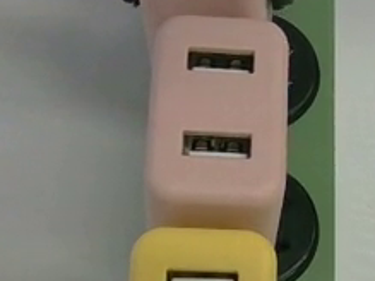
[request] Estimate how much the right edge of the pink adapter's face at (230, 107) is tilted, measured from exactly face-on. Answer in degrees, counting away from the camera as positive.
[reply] 3
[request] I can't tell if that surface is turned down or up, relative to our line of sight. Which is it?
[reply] up
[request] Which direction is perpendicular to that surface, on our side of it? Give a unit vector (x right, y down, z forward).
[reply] [0.00, -0.55, -0.83]
